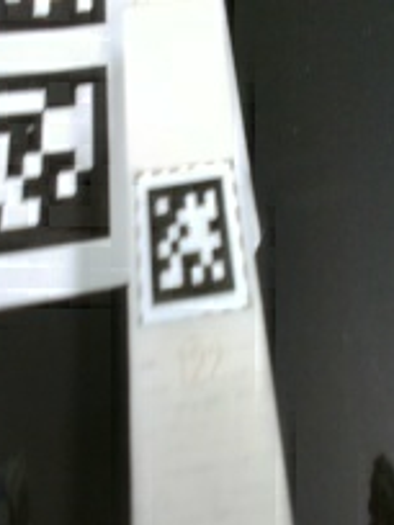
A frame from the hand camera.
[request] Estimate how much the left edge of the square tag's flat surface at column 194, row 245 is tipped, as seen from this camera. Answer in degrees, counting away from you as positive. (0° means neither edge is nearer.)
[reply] -3
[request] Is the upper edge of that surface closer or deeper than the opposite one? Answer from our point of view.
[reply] Deeper
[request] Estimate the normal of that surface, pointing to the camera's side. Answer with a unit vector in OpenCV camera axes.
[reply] x=0.05, y=-0.58, z=-0.81
